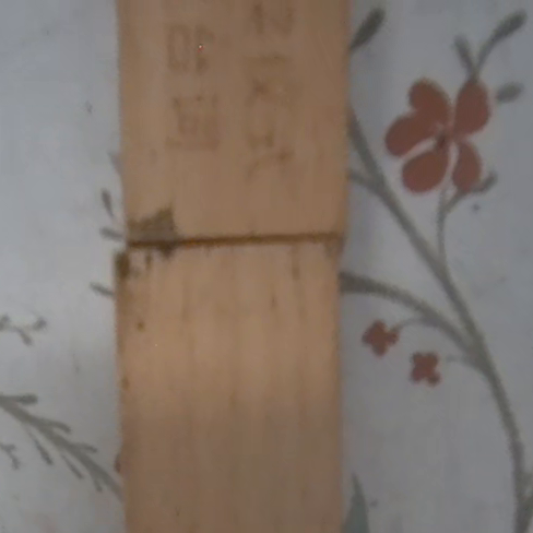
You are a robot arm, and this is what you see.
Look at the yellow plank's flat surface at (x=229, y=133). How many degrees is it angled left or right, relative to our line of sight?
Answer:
0 degrees.
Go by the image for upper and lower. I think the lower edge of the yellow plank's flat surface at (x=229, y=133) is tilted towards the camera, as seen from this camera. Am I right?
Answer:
Yes.
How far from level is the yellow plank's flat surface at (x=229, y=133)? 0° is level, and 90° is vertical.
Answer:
4 degrees.
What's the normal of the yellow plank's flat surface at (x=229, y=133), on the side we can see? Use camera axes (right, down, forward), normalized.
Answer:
[0.05, -0.36, -0.93]
